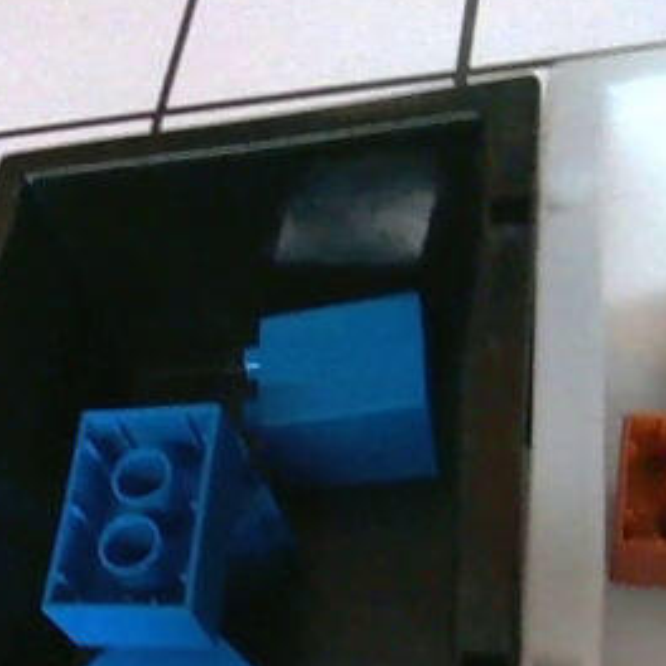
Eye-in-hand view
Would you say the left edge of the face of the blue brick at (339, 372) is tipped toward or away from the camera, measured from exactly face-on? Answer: away
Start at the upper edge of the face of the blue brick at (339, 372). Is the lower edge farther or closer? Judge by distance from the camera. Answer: closer
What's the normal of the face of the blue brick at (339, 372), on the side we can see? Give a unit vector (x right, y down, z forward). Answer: [-0.19, -0.59, -0.78]
